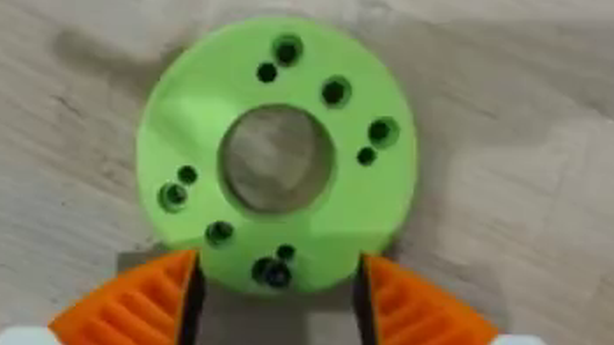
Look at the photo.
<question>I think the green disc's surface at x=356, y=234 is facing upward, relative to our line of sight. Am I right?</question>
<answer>no</answer>
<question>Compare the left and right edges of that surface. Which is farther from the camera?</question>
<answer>the right edge</answer>
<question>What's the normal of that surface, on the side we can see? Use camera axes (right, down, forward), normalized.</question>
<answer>(0.08, 0.11, -0.99)</answer>
